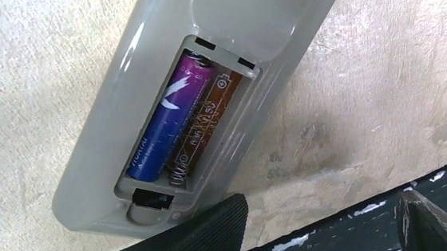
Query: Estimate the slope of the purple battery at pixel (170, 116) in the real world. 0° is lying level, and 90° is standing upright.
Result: 1 degree
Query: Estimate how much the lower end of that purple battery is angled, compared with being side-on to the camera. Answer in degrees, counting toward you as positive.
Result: -22
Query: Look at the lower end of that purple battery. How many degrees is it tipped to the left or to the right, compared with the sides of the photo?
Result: Left by 26 degrees
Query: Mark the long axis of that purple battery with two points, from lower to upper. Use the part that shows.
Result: (139, 179) and (200, 55)
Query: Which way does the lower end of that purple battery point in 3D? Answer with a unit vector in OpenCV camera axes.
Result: (-0.43, 0.84, 0.33)
